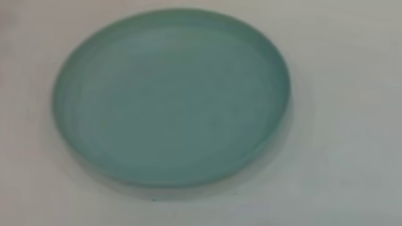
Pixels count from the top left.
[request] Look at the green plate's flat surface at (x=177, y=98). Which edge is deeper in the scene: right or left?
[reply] the left edge
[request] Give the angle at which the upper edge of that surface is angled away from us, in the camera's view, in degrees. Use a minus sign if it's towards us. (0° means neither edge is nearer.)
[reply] 42
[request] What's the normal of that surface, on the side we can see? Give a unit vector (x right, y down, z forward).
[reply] [-0.10, -0.65, -0.75]
